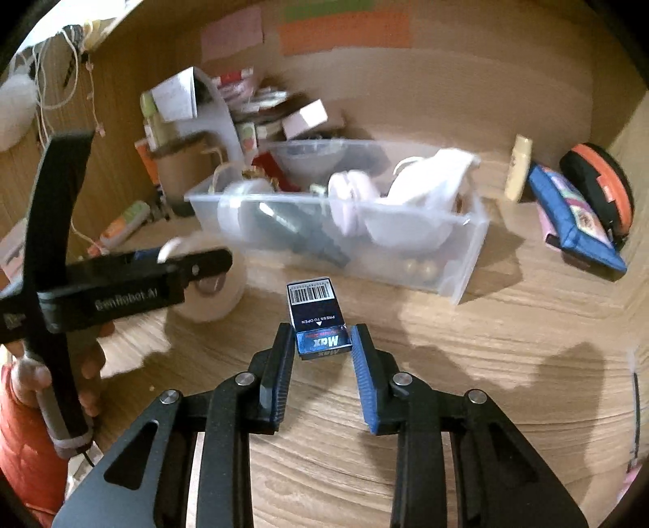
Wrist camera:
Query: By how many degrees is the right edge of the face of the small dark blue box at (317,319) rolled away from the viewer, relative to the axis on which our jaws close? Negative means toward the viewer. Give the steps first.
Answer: Normal (right, down, forward): x=-0.01, y=-0.71, z=-0.71
Line between the fingertips: x=1.00, y=0.00, z=0.02
Result: -1
